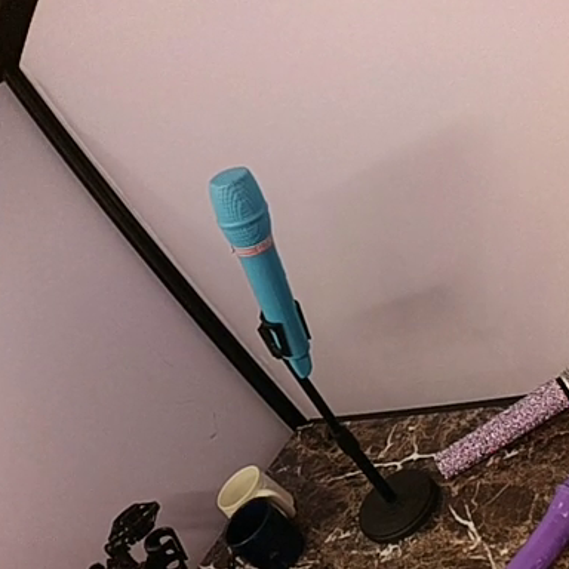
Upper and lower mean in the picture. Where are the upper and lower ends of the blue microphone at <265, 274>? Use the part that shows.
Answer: <227, 169> and <304, 378>
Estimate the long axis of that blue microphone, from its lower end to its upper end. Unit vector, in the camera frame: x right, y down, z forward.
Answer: (-0.27, -0.78, -0.56)
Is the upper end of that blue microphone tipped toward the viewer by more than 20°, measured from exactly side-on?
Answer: Yes
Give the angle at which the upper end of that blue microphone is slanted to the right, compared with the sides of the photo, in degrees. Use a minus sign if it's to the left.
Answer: -20
